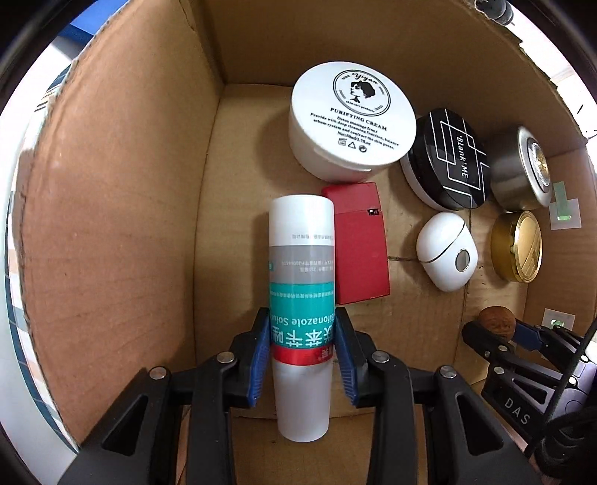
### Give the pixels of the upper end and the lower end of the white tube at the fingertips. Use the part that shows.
(x=302, y=194) and (x=301, y=441)

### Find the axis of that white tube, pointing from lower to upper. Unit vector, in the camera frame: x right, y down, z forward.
[0.00, -1.00, 0.04]

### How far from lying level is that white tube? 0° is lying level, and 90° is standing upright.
1 degree

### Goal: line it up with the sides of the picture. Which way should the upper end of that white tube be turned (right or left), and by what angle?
0 degrees

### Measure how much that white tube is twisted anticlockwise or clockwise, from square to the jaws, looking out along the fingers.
0 degrees

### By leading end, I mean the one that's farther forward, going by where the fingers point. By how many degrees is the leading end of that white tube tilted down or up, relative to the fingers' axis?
75 degrees up

